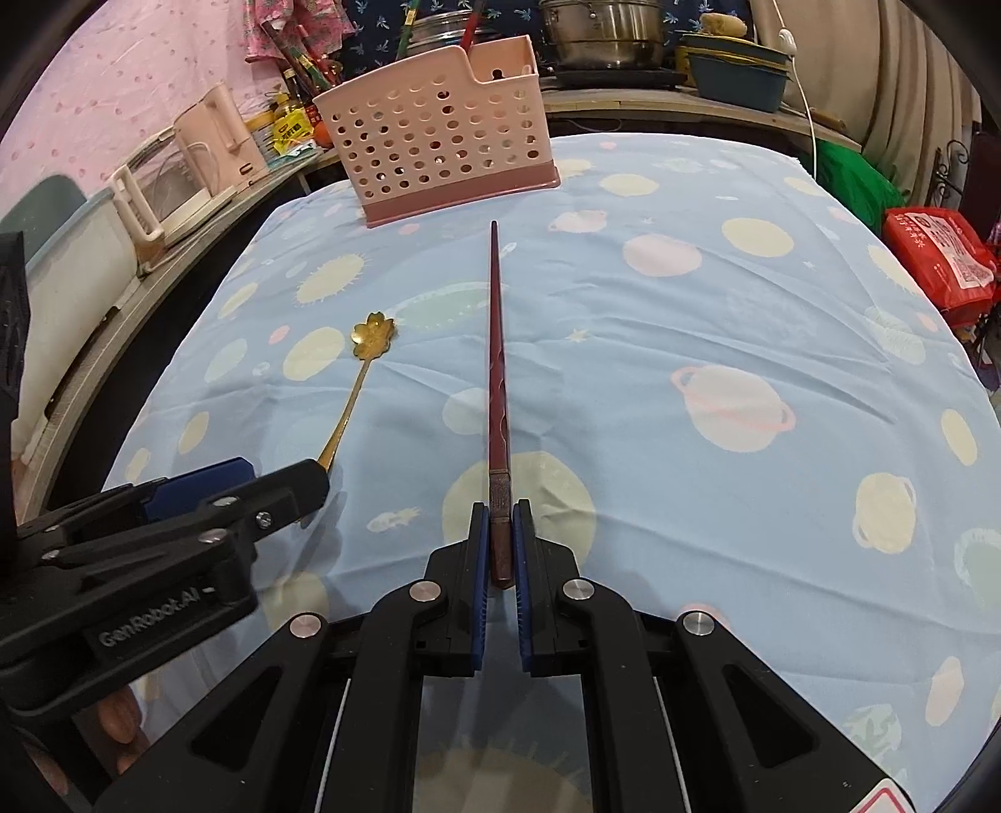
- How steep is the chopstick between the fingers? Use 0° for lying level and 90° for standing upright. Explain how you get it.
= Ends: upper column 493, row 221; lower column 503, row 589
Axis, lower to upper (right, down, forward): (-0.02, -0.77, 0.64)
Up: (-0.22, -0.60, -0.77)
Result: 1°
